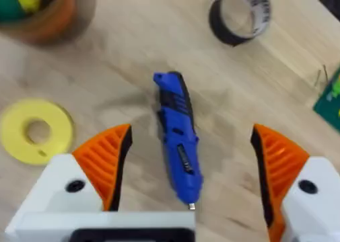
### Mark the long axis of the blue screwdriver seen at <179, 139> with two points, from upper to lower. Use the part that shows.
<169, 71> and <190, 210>

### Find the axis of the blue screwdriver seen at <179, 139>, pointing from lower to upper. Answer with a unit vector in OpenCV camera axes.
[-0.14, -0.99, -0.06]

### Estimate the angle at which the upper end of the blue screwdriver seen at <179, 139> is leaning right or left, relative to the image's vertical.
8° left

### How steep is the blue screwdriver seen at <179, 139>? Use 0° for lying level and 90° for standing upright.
4°

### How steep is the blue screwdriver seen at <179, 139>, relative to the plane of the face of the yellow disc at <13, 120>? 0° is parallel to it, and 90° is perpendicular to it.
5°

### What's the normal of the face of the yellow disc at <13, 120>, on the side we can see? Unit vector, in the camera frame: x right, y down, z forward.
[0.18, 0.12, -0.98]

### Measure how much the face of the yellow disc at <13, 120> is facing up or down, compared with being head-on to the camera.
7° down

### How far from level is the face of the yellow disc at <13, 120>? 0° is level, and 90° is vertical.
1°

